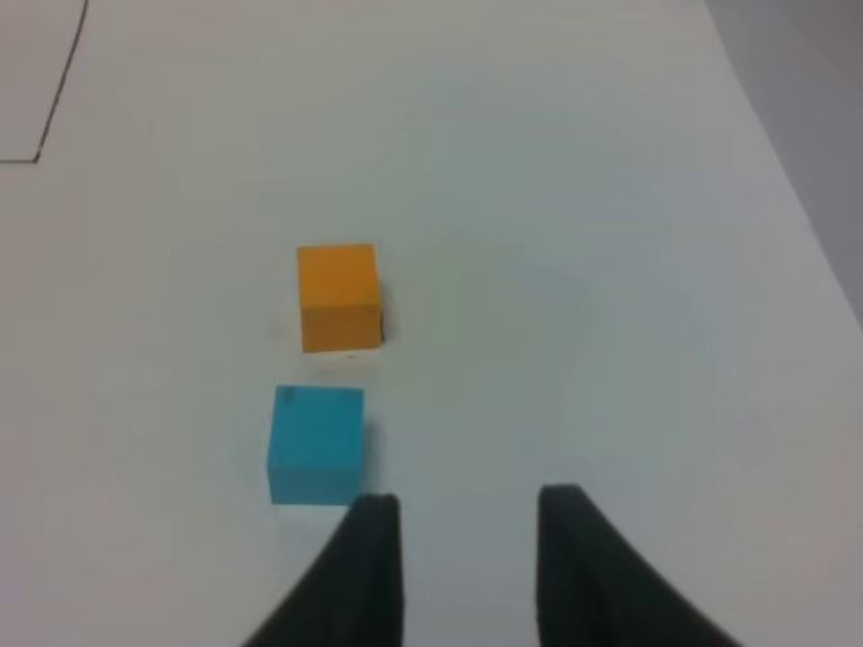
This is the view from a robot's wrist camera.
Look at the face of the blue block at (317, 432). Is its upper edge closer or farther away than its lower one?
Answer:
farther away
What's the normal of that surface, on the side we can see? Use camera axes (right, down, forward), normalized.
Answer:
x=0.09, y=-0.60, z=-0.80
